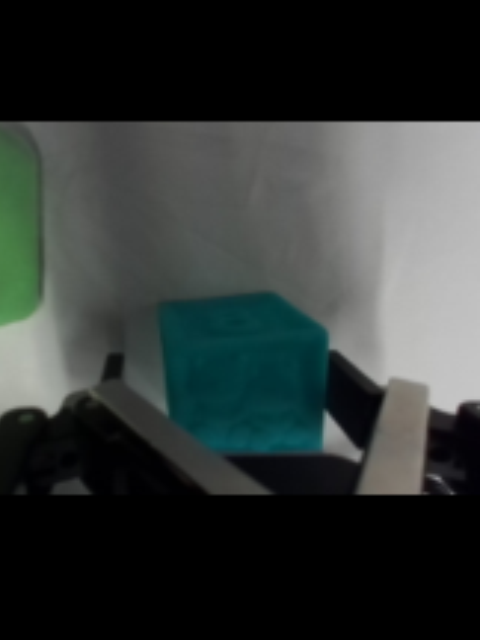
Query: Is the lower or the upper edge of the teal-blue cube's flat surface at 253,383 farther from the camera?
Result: The lower edge
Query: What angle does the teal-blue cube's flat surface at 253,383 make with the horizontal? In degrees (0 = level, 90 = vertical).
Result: 3 degrees
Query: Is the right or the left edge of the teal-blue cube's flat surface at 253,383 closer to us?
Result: The left edge
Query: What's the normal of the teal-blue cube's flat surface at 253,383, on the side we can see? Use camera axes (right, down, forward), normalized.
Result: x=0.28, y=0.25, z=-0.93
